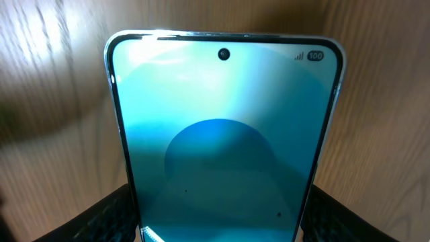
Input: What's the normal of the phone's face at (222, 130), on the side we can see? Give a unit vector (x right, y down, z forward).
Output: [-0.04, 0.37, -0.93]
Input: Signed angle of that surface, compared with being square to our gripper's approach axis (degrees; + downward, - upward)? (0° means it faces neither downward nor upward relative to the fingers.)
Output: -4
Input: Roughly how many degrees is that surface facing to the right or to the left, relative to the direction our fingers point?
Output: 2° left
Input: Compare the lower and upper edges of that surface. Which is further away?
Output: lower
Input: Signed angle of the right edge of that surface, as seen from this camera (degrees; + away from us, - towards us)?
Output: -1
